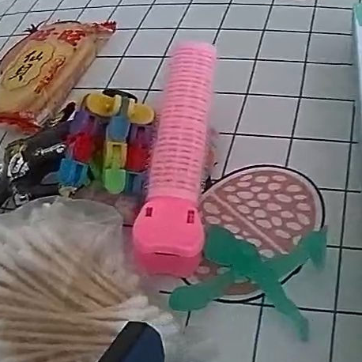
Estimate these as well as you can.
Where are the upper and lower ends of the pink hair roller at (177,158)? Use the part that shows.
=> (195,41) and (165,275)
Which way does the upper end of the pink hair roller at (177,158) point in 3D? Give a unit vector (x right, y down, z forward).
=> [0.10, -0.88, 0.46]
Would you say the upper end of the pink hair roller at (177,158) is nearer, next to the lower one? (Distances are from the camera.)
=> No.
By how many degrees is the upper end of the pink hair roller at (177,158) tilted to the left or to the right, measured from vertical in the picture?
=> 7 degrees to the right.
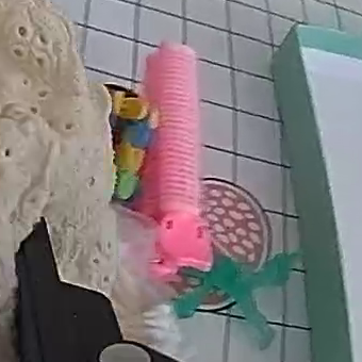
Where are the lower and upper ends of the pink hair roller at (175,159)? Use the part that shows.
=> (176,277) and (169,41)
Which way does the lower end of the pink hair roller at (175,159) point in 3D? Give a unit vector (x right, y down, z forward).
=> [0.04, 0.92, -0.40]
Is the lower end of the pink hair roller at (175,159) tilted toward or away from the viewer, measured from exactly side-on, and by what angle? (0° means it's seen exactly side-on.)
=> 26 degrees toward the viewer.
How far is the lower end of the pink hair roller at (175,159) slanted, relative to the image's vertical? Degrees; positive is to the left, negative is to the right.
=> -2
